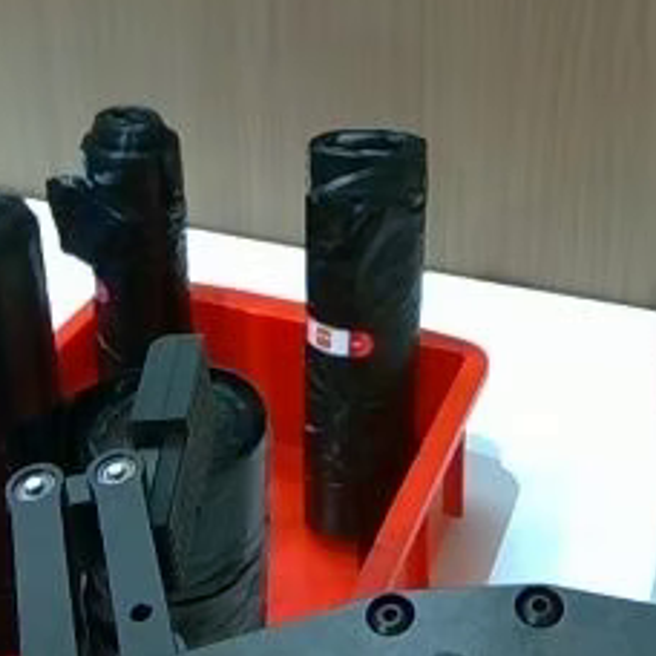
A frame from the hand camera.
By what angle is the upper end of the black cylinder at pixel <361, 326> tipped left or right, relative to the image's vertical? right by 3 degrees
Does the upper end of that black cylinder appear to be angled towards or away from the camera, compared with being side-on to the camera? towards
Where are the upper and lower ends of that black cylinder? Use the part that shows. <370, 129> and <351, 541>
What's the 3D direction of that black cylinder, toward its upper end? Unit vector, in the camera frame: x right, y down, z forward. x=0.03, y=-0.90, z=-0.44
